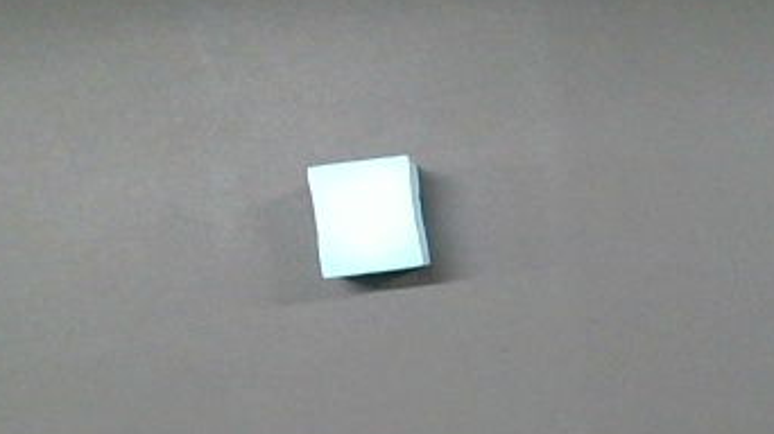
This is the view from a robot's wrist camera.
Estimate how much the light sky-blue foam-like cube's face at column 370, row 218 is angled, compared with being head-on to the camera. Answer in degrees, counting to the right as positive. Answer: -7
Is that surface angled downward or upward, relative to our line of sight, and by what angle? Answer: 1 deg up
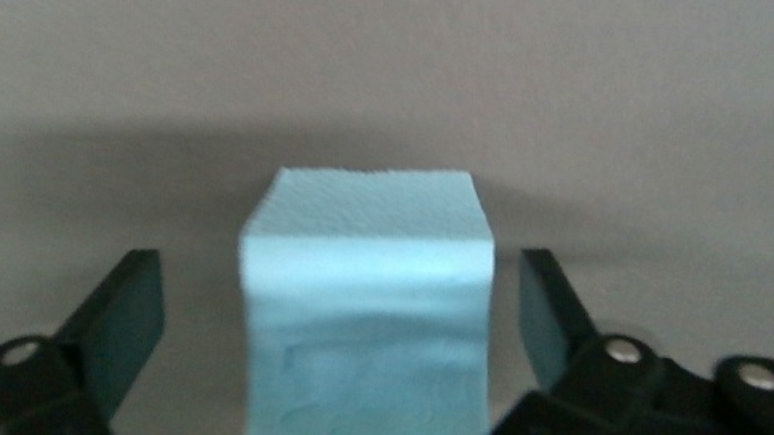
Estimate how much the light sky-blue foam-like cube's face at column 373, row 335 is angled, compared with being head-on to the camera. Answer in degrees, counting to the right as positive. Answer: 3
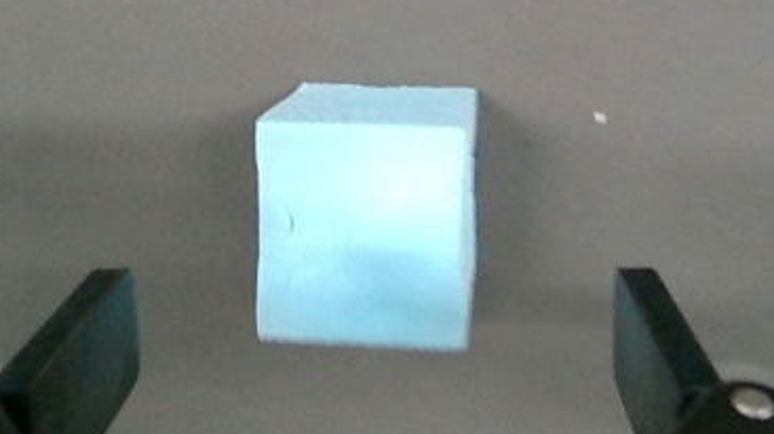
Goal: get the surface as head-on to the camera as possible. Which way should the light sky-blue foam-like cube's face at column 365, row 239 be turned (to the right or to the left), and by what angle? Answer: turn it 10 deg right
